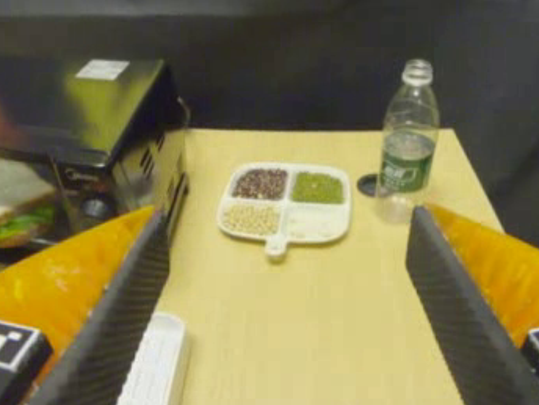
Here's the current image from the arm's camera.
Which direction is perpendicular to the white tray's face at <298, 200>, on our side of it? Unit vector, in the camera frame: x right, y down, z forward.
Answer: (-0.04, -0.70, -0.72)
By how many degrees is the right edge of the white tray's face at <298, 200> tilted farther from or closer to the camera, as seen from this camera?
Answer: 1 degree closer to the camera.
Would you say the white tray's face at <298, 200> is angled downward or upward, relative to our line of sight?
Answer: Upward.
